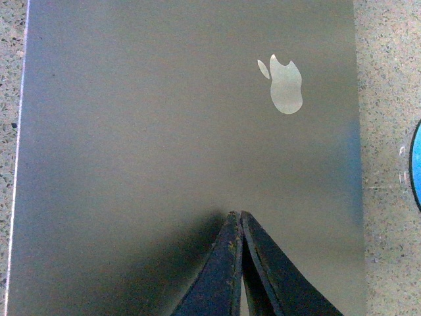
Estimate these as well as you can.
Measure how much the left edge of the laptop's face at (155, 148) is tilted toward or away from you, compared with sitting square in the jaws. toward me by 36 degrees
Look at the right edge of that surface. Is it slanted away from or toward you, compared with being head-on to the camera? away from me
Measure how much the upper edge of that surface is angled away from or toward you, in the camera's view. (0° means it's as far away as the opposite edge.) away from me by 7 degrees
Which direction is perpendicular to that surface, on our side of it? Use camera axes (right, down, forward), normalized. x=0.59, y=-0.09, z=-0.81
